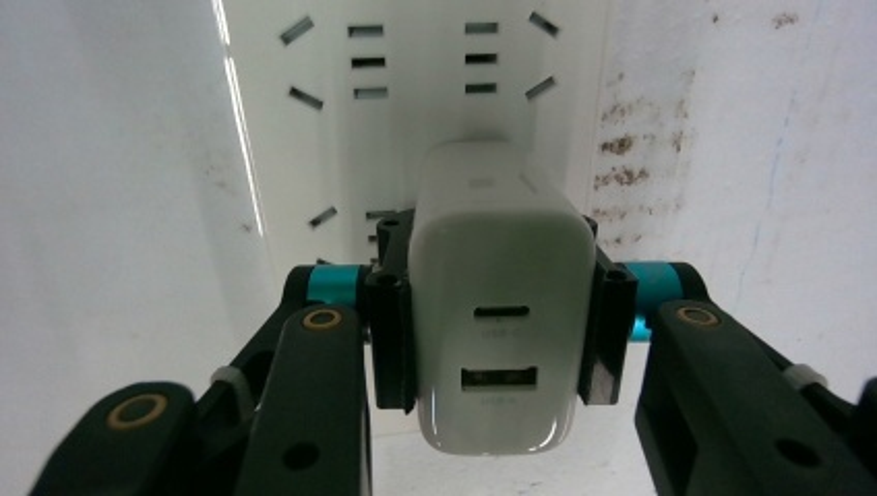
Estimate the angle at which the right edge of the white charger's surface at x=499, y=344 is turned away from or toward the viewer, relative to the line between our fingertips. 2° away from the viewer
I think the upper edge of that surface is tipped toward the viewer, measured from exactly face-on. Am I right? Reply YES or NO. YES
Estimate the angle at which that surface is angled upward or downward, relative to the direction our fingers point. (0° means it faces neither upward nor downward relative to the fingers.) 4° downward
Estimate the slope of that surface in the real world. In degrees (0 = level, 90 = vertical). 7°
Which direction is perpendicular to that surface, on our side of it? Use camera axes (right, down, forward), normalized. (0.03, 0.37, -0.93)
